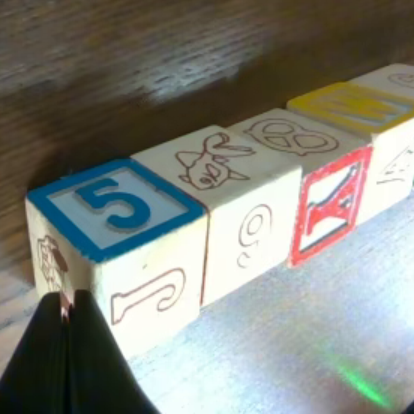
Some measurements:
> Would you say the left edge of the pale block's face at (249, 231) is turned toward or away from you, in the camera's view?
Toward me
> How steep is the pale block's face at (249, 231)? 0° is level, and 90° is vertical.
1 degree
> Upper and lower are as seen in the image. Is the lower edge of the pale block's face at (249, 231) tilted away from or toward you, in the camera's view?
Away from me
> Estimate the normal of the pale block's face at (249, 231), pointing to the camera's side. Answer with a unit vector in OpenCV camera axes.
(0.70, 0.42, -0.58)
